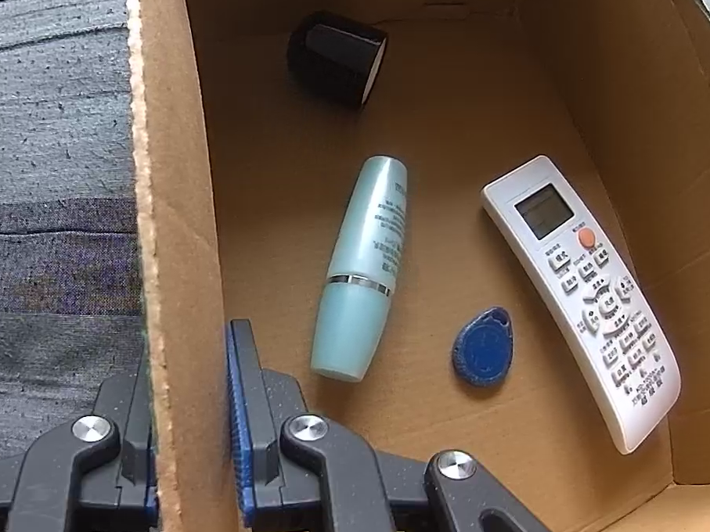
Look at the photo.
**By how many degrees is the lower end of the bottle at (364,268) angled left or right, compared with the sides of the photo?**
13° left.

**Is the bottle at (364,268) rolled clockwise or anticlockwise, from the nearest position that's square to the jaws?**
Clockwise.

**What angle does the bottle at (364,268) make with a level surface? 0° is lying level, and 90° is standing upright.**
4°.

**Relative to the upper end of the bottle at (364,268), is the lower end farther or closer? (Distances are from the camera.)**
Closer.

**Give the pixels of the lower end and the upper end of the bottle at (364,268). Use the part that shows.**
(336,379) and (387,156)

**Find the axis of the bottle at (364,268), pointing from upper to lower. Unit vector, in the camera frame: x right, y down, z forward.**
x=-0.22, y=0.93, z=-0.31

